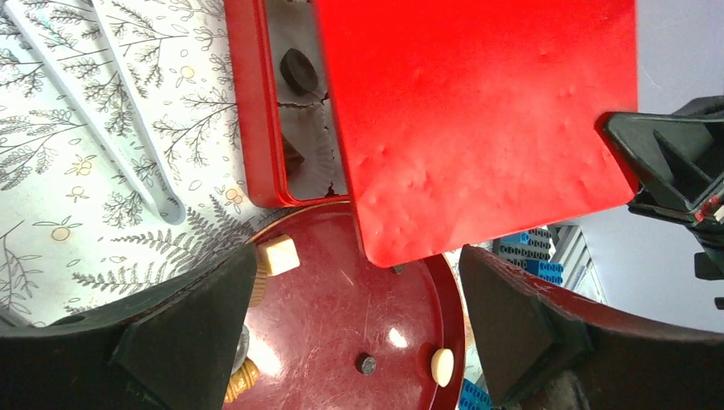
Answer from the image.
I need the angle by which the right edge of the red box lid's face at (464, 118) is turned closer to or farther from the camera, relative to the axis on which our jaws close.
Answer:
11° farther from the camera
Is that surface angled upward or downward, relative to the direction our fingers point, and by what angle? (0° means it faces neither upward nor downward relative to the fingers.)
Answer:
44° upward
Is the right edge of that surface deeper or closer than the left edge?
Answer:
deeper
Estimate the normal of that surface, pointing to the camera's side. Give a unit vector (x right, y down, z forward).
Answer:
(0.18, 0.10, -0.98)
